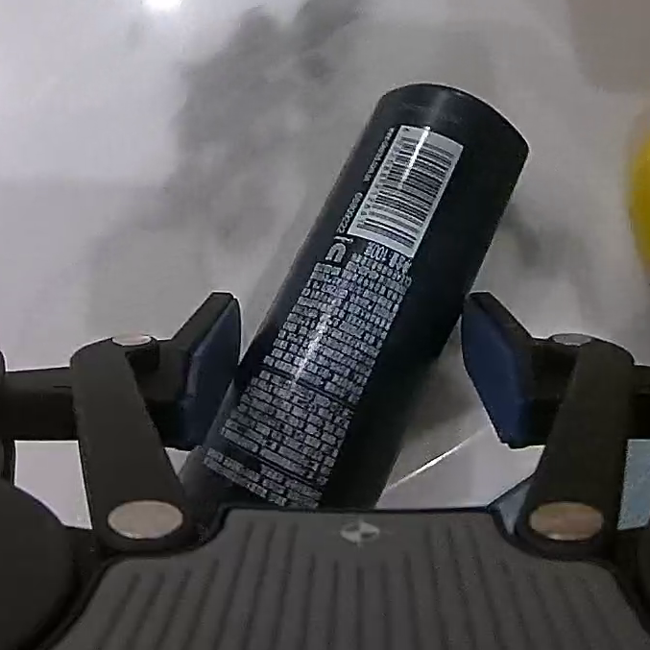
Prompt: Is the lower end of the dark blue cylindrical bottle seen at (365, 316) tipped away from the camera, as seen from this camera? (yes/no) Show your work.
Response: Ends: lower (262, 537); upper (463, 90)
Axis, upper to lower (right, down, forward): x=-0.41, y=0.90, z=-0.11
Result: No

